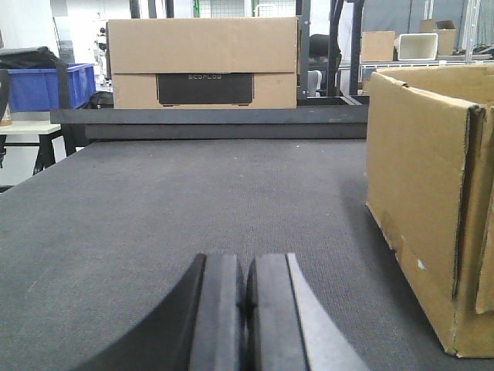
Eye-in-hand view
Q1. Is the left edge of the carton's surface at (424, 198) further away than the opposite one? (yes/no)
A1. yes

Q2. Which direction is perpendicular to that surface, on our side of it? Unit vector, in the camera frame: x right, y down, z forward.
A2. x=-0.99, y=0.05, z=0.11

